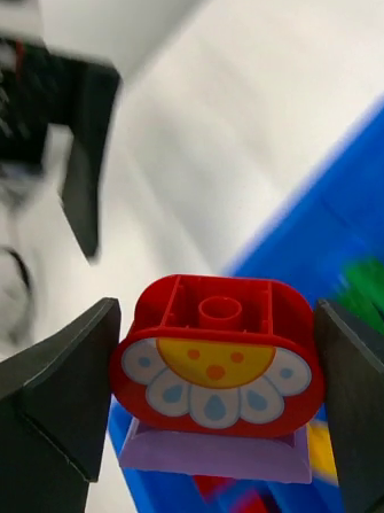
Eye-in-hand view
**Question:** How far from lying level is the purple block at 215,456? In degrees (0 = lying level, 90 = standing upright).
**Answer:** 31°

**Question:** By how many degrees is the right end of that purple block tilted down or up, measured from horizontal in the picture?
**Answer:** 5° down

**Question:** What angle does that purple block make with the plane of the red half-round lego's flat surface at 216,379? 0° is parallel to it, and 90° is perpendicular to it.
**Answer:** 1°

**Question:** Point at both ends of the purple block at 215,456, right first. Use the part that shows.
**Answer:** 311,464 and 121,447

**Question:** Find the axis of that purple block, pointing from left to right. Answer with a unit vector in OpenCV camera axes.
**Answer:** (0.99, 0.05, -0.16)

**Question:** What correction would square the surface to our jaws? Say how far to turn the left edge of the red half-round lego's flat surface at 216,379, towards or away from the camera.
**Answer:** turn it 5° towards the camera

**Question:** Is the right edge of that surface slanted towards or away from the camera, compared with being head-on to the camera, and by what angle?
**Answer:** 8° towards

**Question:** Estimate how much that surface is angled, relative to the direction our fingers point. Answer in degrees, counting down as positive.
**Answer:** -24

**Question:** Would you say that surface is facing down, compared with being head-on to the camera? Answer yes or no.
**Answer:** yes

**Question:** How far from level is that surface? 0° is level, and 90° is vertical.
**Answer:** 55°

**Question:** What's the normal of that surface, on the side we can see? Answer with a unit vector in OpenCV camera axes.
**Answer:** (-0.15, 0.45, -0.88)

